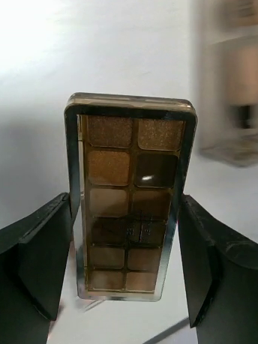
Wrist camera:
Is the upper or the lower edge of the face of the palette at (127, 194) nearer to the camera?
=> The upper edge
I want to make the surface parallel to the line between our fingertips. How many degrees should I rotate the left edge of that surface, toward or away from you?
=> Turn it away from me by 1°
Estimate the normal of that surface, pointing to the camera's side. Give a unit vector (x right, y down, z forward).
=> x=-0.02, y=0.57, z=-0.82
